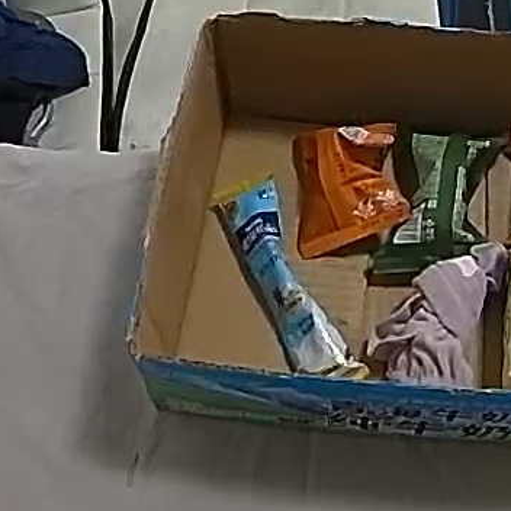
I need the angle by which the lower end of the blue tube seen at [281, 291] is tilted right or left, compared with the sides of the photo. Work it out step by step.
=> Ends: lower [332, 388]; upper [231, 194]
Result: 27° right
